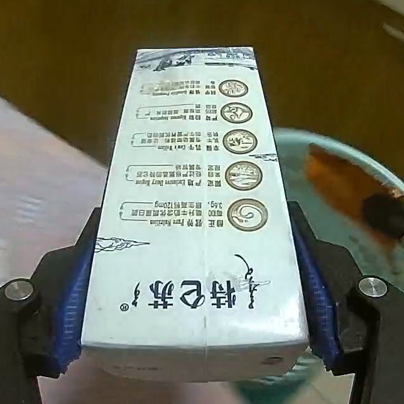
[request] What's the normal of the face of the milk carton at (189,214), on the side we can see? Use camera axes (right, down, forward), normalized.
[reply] x=0.01, y=-0.59, z=-0.81
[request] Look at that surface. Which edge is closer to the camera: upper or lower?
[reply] lower
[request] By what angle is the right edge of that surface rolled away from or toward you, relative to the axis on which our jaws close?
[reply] 1 degree toward
